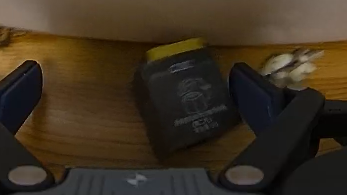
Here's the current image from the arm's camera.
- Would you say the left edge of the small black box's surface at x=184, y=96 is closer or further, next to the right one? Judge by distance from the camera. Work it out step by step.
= Normal (right, down, forward): (0.17, -0.29, -0.94)
Result: Closer
